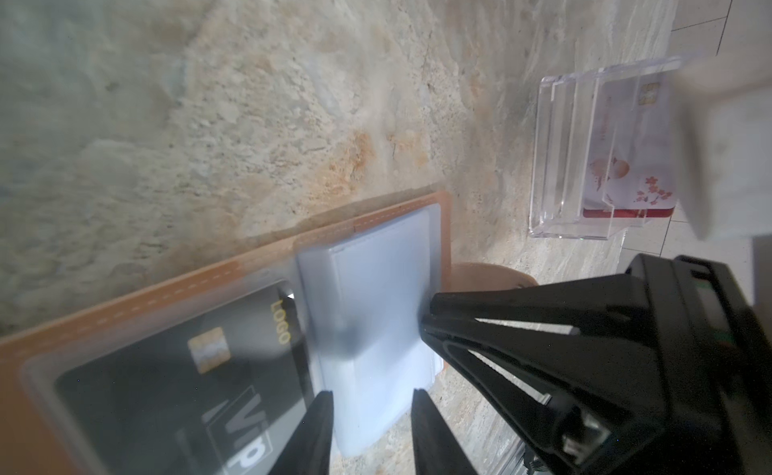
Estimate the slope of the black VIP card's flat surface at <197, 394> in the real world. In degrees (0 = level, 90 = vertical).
4°
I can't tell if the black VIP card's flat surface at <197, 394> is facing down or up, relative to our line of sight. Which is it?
Down
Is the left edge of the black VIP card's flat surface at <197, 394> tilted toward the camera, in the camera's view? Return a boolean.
True
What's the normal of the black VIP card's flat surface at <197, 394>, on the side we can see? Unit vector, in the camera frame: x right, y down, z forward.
(0.68, 0.14, -0.72)
